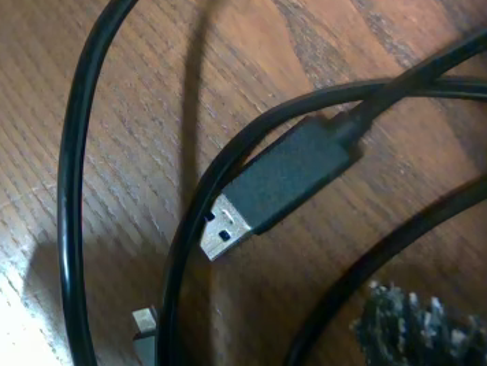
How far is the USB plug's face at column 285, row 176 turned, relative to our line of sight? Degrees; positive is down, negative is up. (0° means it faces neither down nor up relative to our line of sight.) -5
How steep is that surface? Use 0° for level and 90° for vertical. 3°
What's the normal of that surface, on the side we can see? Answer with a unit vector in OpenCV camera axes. [0.06, -0.08, -1.00]
